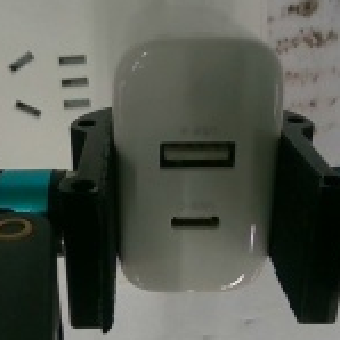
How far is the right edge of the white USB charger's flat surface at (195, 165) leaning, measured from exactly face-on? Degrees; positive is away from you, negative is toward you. 5
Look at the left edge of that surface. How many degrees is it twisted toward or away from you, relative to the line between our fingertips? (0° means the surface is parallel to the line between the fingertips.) away by 2 deg
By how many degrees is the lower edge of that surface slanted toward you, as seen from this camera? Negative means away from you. -19
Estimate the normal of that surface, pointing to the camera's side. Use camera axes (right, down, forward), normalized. x=0.04, y=0.33, z=-0.94
